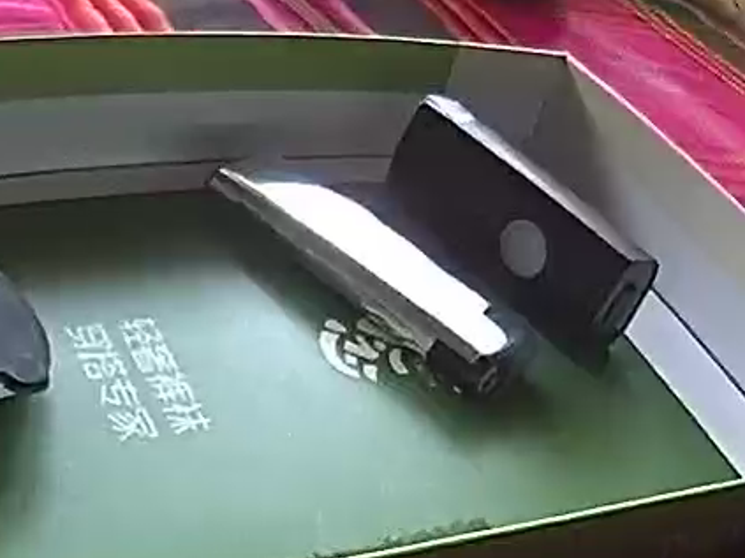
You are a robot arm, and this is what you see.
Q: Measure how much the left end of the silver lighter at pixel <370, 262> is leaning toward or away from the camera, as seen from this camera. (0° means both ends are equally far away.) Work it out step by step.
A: Ends: left <226, 154>; right <509, 376>
Axis, right to left (right, down, forward): [-0.70, -0.55, 0.46]
Result: 29 degrees away.
